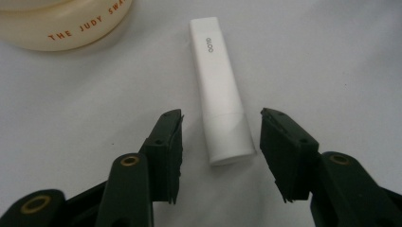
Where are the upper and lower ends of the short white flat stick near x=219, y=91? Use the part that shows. x=203, y=17 and x=234, y=162
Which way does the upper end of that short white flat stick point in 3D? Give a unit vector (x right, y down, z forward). [-0.16, -0.93, 0.33]
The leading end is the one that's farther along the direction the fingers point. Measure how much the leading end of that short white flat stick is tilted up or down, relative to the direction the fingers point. 52° up
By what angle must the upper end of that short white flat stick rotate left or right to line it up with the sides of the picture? Turn it 12° right
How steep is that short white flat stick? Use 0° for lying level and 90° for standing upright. 1°
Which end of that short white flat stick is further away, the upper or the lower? Upper
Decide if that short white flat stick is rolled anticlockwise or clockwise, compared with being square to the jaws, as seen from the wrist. Anticlockwise
